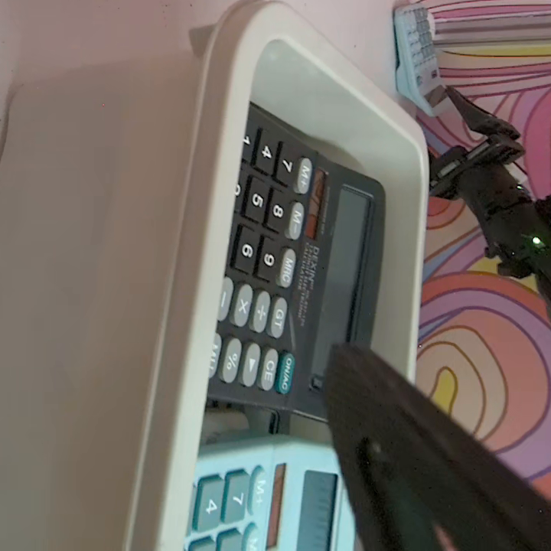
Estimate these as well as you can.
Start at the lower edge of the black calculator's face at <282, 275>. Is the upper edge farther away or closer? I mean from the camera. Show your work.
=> Normal (right, down, forward): (0.81, 0.18, -0.56)
Result: closer
